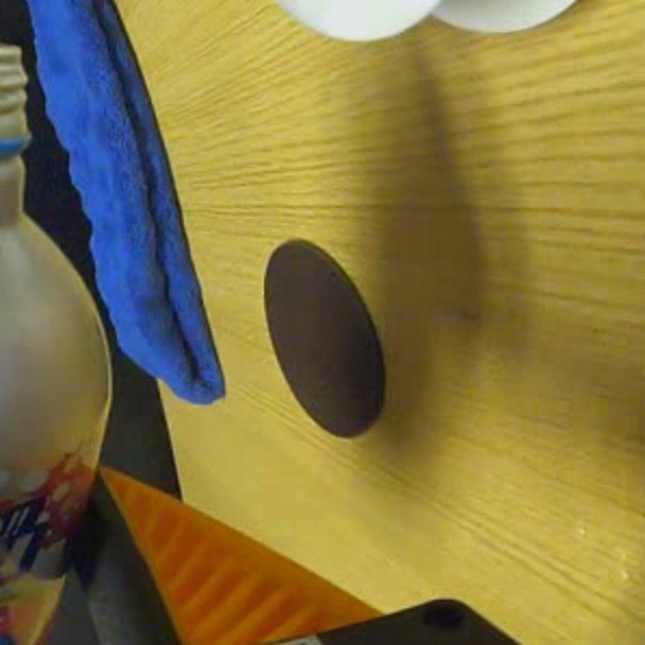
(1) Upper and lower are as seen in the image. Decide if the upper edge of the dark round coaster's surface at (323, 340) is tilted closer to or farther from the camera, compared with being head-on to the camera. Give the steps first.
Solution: Normal (right, down, forward): [-0.83, 0.33, -0.45]
Result: Closer
